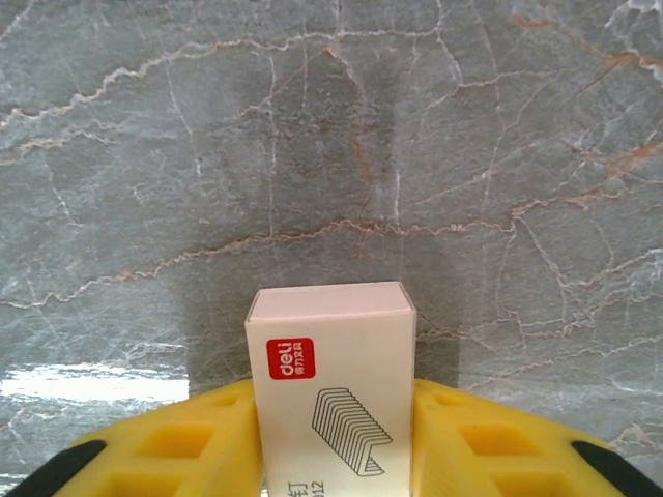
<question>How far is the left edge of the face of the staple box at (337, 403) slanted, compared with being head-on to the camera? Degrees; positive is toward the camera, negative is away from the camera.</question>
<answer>3</answer>
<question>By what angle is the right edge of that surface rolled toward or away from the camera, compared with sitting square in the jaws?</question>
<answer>2° away from the camera</answer>
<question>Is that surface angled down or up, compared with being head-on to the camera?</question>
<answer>Down</answer>
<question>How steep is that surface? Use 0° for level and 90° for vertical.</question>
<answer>3°</answer>
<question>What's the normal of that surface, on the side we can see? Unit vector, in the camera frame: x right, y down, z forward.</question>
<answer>(0.03, 0.25, -0.97)</answer>
